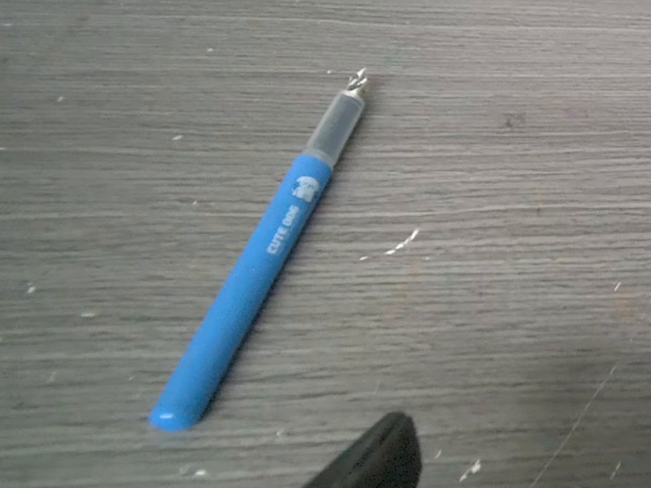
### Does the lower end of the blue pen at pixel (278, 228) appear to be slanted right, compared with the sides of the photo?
No.

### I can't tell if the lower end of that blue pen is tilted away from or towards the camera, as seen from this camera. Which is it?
Towards the camera.

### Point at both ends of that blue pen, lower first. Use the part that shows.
(168, 430) and (366, 70)

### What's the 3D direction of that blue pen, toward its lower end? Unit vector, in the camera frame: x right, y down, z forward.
x=-0.34, y=0.87, z=-0.36

